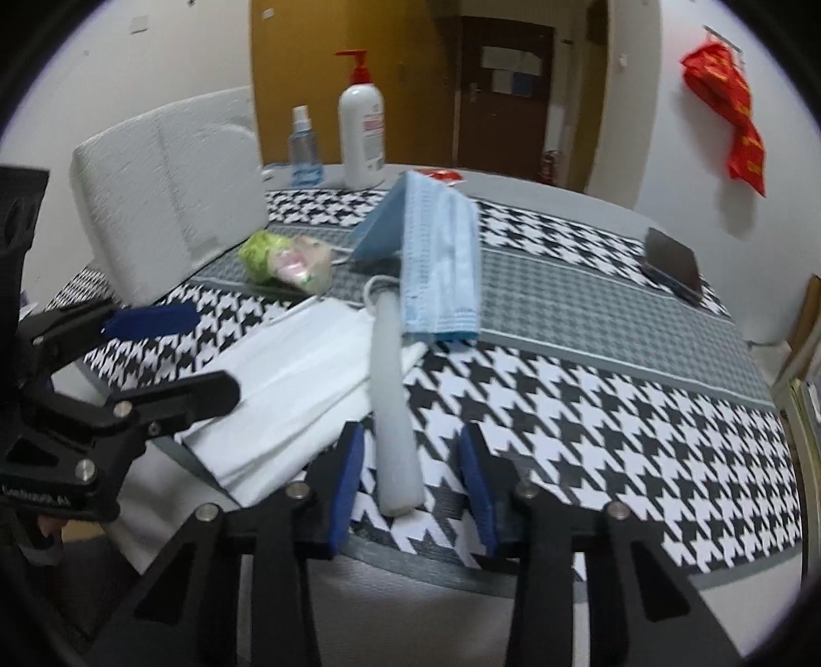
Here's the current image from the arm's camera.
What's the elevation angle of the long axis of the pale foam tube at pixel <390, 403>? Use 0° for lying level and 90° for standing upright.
2°.
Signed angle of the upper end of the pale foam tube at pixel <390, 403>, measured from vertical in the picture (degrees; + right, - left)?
-5
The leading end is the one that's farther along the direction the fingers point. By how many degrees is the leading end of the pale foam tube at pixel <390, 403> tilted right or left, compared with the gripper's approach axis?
Left by 7°.
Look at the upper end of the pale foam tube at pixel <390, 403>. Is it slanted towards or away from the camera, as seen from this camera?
Away.
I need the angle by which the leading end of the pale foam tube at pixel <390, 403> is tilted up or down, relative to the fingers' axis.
Up by 32°.
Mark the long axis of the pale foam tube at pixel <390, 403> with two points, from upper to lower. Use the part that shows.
<382, 291> and <401, 515>
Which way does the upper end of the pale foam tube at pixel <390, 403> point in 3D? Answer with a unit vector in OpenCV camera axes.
x=-0.11, y=-0.69, z=0.71
